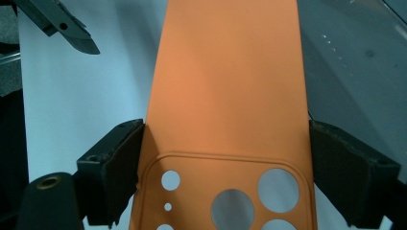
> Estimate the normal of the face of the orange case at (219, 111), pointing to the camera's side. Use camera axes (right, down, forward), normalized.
(-0.02, -0.35, -0.94)
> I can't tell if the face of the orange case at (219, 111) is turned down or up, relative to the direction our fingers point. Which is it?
Up.
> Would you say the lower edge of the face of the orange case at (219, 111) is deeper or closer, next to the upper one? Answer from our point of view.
Closer.
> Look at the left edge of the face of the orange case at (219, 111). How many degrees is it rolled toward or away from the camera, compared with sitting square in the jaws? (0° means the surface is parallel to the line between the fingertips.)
Away by 2 degrees.
